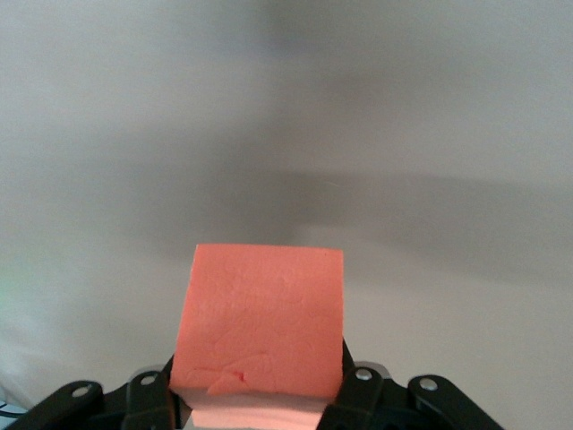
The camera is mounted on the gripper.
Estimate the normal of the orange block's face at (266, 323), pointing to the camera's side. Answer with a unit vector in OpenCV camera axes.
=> x=0.00, y=-0.64, z=-0.76
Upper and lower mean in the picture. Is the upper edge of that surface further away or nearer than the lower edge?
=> further away
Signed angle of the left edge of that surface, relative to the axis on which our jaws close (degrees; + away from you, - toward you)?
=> 0
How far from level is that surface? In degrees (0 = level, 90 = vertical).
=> 77 deg
